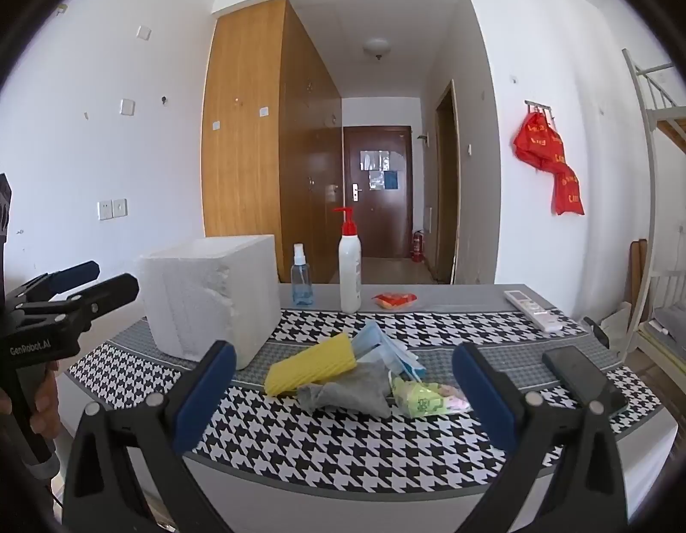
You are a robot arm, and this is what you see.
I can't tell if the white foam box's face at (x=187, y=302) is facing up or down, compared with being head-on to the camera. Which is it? down
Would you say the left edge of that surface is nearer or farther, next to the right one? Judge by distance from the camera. farther
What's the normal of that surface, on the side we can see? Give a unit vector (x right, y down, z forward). [-0.10, 0.27, -0.96]
